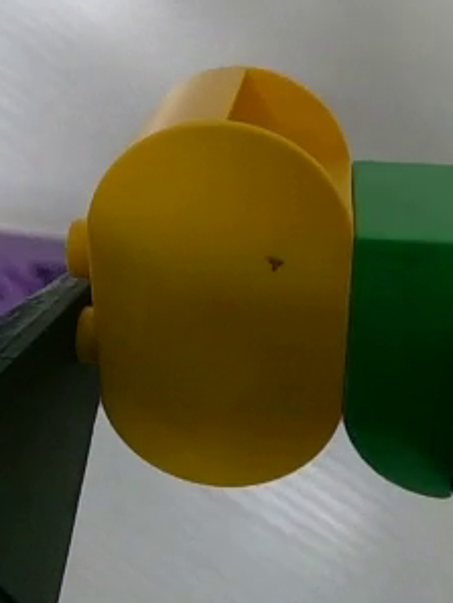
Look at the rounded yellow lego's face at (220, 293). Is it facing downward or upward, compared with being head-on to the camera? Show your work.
Normal (right, down, forward): x=-0.12, y=0.48, z=-0.87
Result: Downward.

